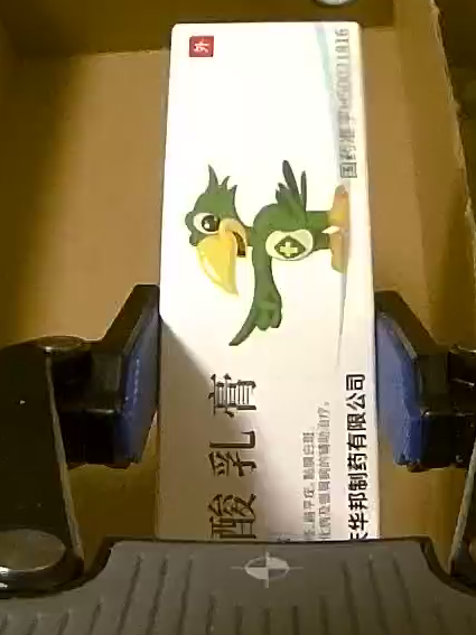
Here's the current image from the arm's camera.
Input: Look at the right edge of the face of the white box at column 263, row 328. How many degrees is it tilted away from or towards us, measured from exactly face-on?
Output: 0°
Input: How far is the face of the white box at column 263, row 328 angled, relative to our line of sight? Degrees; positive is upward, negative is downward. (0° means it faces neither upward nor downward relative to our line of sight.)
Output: 6
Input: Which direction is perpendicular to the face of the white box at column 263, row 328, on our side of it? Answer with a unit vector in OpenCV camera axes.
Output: [-0.04, -0.11, -0.99]
